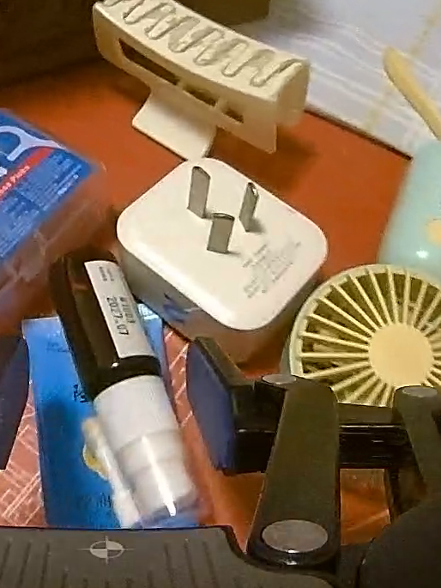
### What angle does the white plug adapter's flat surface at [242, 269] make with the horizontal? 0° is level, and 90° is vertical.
4 degrees

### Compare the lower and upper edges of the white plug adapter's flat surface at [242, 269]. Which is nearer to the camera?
The lower edge

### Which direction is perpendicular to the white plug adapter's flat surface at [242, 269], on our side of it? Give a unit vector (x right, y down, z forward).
x=0.07, y=-0.48, z=-0.88

